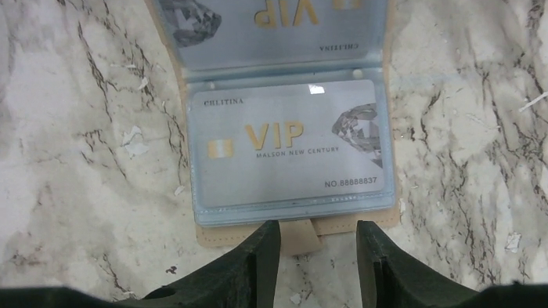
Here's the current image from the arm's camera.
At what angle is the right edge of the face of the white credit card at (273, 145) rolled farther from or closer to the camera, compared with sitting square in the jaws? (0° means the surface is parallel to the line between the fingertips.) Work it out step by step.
Normal (right, down, forward): [-0.07, 0.00, -1.00]
Line between the fingertips: [0.99, -0.01, -0.16]
Result: Farther by 5 degrees.

